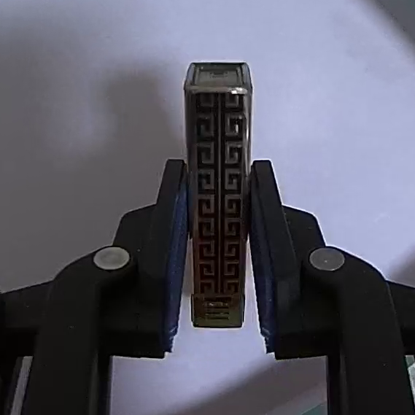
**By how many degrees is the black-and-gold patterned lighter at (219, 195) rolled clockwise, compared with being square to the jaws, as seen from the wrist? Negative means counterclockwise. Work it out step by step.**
Ends: upper (218, 61); lower (219, 328)
Axis, lower to upper (right, down, forward): [-0.01, -0.89, -0.46]
Fingers: [0.01, -0.56, 0.83]
Result: -1

